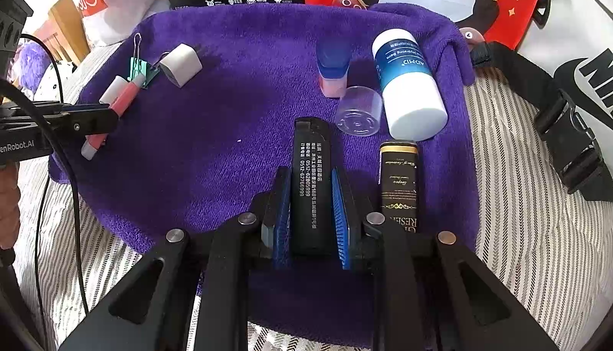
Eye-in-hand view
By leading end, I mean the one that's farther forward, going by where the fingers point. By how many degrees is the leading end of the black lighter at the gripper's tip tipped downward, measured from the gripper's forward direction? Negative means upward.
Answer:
-38
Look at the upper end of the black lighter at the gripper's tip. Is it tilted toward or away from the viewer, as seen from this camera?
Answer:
Away from the viewer.
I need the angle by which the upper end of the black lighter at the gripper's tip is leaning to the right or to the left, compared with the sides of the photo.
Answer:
0°.
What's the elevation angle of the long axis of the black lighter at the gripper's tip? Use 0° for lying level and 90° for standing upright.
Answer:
0°.
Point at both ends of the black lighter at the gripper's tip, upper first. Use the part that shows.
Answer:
<312, 117> and <311, 256>
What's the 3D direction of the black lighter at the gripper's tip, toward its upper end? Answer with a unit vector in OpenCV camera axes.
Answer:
[0.02, -0.92, 0.38]
